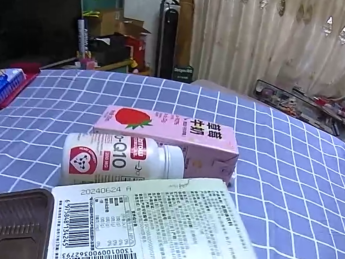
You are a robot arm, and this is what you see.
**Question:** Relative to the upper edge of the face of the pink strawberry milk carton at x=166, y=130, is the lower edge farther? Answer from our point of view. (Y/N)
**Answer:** N

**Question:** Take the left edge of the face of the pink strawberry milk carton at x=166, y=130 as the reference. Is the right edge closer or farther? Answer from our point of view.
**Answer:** Farther

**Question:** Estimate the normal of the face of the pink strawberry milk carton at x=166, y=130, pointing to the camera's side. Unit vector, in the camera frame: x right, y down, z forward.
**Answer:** [0.17, -0.86, -0.49]

